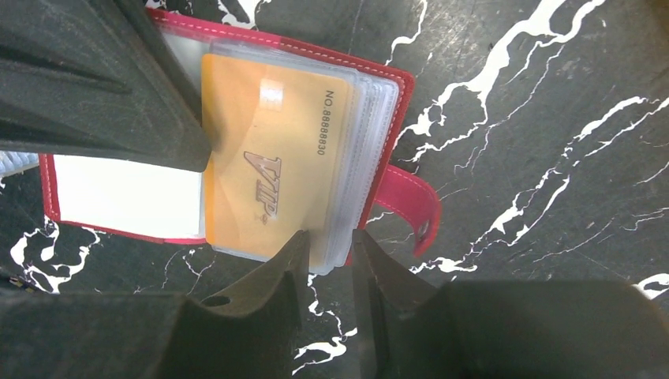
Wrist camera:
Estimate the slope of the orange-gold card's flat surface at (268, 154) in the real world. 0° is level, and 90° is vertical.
3 degrees
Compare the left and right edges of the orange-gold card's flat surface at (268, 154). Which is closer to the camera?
right
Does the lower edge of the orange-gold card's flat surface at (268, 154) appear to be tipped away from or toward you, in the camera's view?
away
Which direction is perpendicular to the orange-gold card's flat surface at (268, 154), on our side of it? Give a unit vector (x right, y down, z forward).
[-0.13, 0.42, -0.90]
